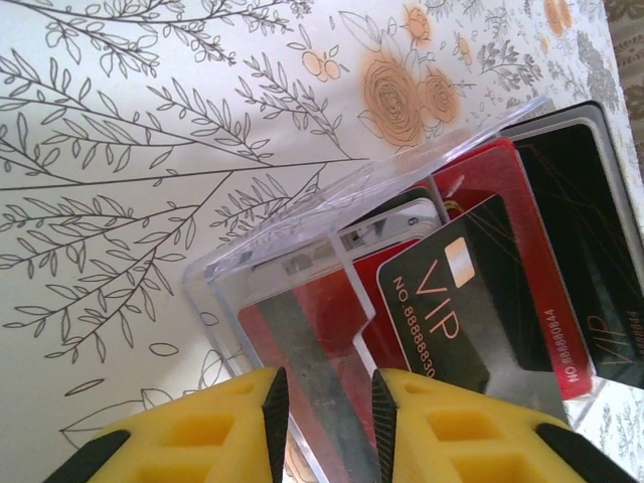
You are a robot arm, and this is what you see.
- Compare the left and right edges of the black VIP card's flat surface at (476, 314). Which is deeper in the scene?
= Right
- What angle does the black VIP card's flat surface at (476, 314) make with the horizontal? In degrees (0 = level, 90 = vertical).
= 5°
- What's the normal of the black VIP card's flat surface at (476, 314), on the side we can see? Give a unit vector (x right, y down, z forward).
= x=0.57, y=-0.09, z=-0.82
